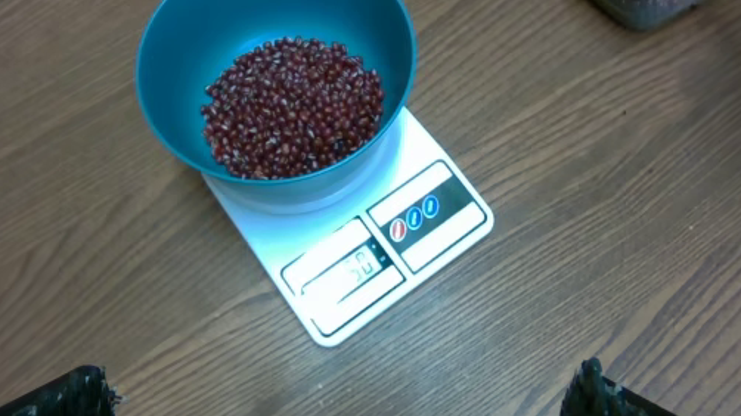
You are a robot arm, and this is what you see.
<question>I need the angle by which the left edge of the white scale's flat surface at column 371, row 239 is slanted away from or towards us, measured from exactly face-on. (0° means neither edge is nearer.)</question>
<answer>3° towards us</answer>
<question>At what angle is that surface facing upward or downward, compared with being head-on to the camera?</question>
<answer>11° upward</answer>
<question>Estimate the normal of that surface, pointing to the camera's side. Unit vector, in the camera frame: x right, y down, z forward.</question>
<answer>x=0.06, y=-0.25, z=-0.97</answer>
